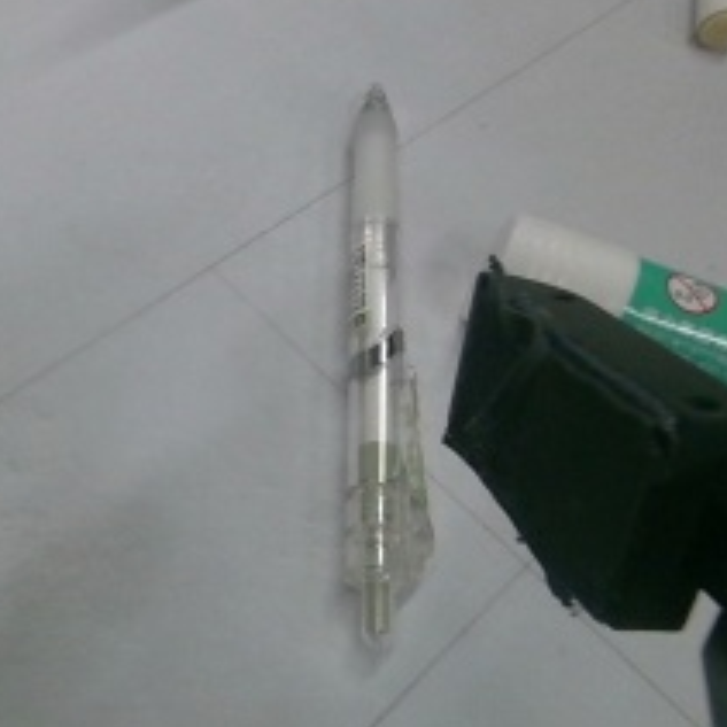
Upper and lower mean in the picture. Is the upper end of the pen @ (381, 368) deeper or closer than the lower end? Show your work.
Ends: upper (368, 88); lower (392, 646)
Axis, lower to upper (right, down, forward): [-0.03, -0.84, 0.54]
Result: Deeper.
